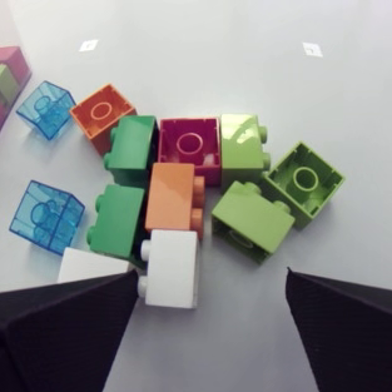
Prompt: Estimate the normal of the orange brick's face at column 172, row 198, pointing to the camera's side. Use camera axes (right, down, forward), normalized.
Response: x=-0.03, y=-0.38, z=-0.93

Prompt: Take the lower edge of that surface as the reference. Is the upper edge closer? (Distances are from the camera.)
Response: no

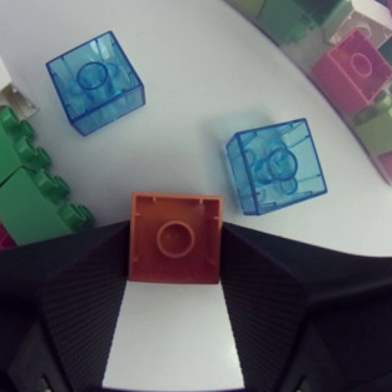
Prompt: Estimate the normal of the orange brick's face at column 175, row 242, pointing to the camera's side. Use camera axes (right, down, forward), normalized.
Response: x=0.10, y=-0.07, z=-0.99

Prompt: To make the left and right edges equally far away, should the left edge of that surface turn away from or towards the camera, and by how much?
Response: turn it away from the camera by 2°

